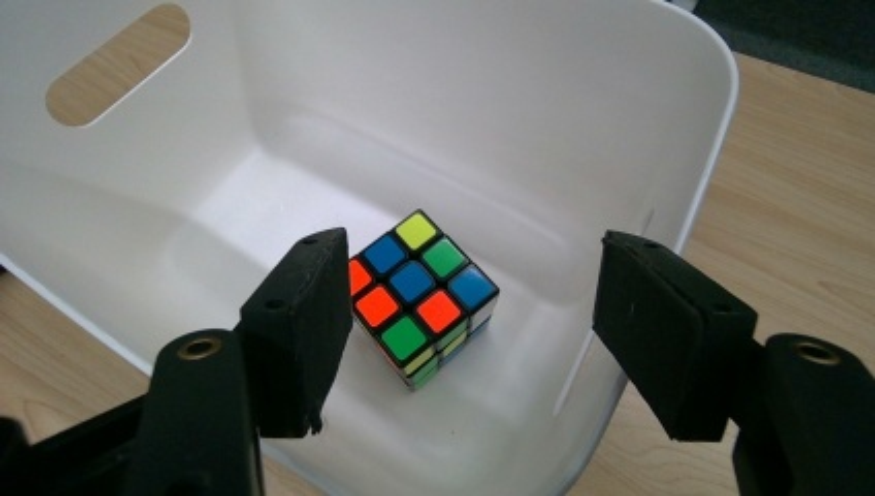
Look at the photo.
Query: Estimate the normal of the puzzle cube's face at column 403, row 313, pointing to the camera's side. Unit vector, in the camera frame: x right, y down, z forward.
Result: [-0.01, -0.40, -0.92]
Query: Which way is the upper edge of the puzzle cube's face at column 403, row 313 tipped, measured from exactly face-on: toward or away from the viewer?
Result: away
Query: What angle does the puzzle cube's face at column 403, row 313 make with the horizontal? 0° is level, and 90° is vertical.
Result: 3 deg
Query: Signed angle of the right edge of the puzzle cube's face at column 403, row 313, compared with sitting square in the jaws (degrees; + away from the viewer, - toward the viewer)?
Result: -1
